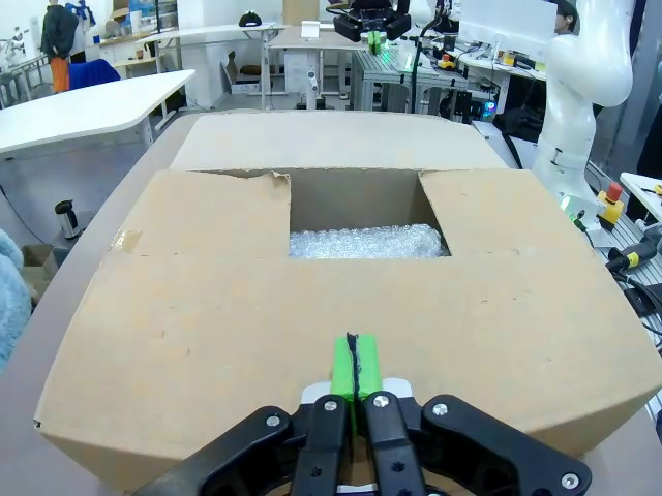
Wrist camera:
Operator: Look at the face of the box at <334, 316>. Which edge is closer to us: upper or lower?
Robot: lower
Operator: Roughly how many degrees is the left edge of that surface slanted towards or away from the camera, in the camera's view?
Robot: towards by 4 degrees
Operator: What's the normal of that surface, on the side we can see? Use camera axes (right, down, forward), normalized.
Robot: [0.04, -0.80, -0.60]
